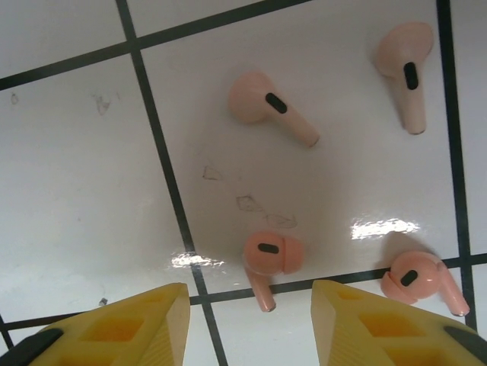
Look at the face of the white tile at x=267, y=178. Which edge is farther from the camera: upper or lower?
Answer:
the lower edge
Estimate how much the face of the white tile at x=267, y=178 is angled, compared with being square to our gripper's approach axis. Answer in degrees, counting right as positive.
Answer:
-6
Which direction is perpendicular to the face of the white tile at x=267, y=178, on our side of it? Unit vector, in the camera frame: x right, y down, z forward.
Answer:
(-0.11, 0.22, -0.97)
